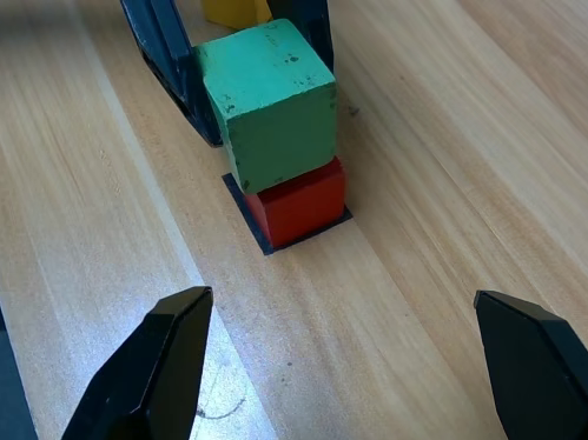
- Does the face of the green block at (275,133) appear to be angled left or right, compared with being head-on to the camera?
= Right
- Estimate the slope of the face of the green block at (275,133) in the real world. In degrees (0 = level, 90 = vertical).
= 84 degrees
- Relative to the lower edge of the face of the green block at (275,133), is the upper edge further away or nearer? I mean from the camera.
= Nearer
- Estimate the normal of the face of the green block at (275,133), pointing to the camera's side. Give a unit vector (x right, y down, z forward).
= [0.39, 0.72, -0.58]
